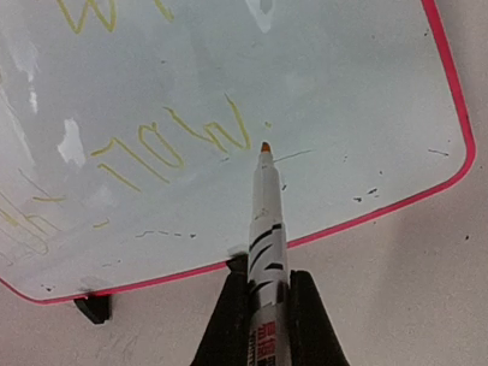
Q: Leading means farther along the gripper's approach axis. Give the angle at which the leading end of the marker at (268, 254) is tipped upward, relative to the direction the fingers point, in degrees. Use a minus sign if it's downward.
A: -4
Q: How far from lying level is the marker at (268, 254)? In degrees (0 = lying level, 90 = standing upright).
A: 29 degrees
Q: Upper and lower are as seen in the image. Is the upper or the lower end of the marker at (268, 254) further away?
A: The upper end
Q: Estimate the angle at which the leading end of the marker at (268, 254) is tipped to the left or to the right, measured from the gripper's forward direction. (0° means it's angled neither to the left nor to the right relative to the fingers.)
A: 1 degree to the left
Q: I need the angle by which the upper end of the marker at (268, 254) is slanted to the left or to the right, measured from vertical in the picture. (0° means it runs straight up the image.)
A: 0 degrees
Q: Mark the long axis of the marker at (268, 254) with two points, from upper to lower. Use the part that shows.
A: (267, 142) and (269, 365)
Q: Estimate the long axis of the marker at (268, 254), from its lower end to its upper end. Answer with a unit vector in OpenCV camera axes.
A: (0.04, -0.60, 0.80)
